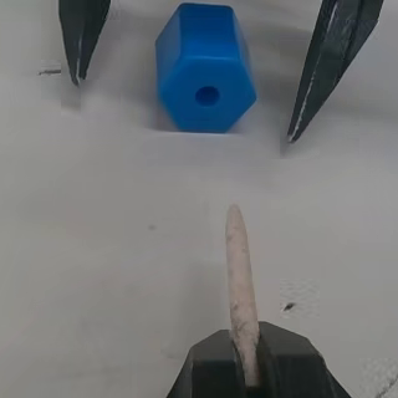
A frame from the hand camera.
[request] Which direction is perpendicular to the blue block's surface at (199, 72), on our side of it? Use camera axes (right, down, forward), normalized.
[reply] x=0.02, y=0.73, z=-0.69
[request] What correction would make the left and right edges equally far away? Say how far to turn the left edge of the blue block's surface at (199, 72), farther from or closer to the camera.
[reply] Turn it farther from the camera by 1°.
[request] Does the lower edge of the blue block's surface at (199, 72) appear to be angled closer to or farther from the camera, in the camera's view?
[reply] Farther.
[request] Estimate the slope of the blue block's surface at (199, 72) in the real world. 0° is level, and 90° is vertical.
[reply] 89°.
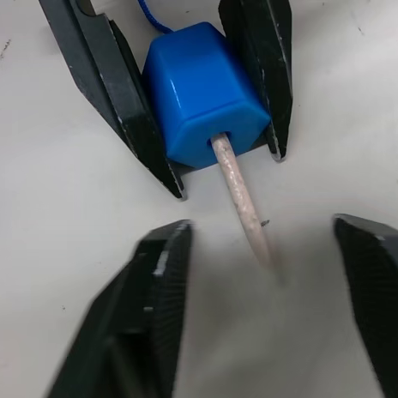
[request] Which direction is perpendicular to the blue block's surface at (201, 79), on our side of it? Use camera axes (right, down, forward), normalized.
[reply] x=-0.11, y=-0.33, z=-0.94
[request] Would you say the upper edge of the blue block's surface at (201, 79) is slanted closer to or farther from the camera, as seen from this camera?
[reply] Farther.
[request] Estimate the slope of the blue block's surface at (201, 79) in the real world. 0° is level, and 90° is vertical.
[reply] 2°.
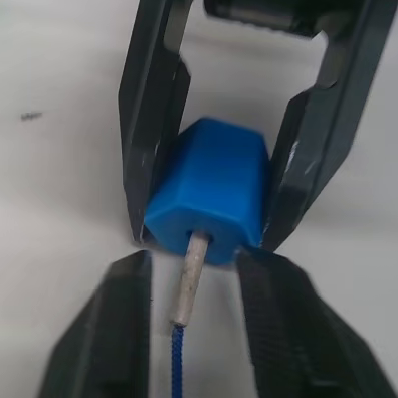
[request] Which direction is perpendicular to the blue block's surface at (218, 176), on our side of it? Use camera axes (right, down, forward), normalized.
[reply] x=0.15, y=-0.62, z=-0.77
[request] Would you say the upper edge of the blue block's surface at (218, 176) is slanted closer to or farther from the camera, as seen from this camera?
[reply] Farther.
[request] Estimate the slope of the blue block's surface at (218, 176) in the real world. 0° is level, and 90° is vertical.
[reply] 5°.
